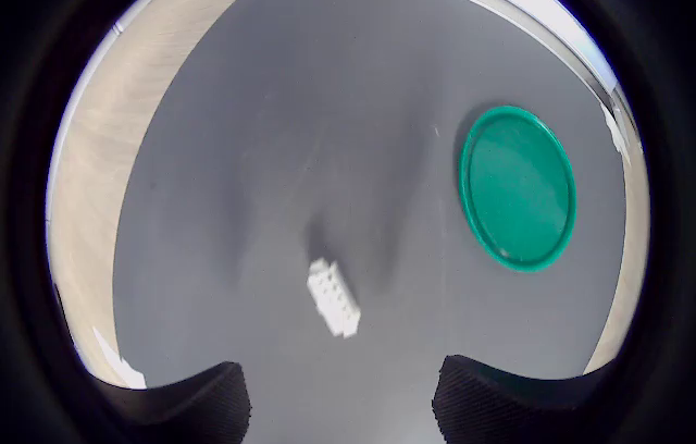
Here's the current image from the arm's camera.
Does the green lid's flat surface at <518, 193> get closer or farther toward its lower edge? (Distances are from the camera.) closer
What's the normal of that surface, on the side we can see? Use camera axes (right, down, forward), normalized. [-0.01, -0.07, -1.00]
